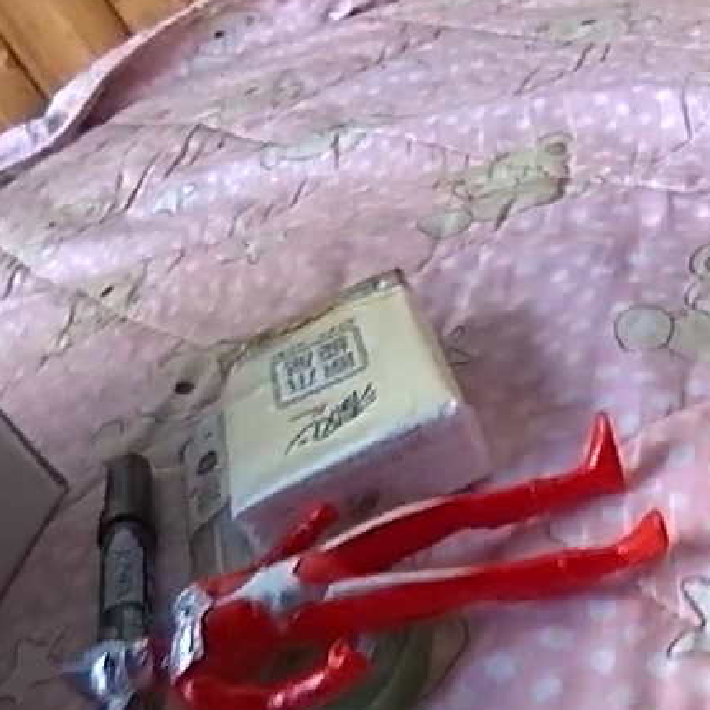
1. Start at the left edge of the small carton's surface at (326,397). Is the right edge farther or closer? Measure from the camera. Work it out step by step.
Normal (right, down, forward): x=-0.42, y=-0.76, z=-0.50
Result: closer
